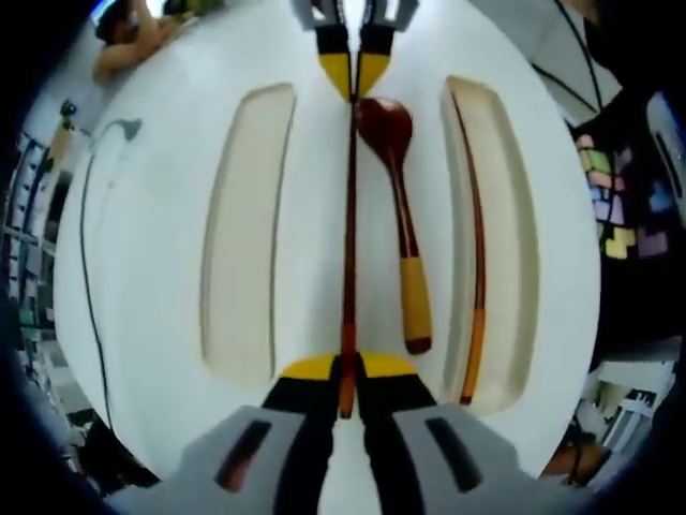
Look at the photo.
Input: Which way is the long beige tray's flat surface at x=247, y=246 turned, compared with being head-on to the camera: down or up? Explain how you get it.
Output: Normal (right, down, forward): x=-0.09, y=-0.15, z=-0.98
Result: Up.
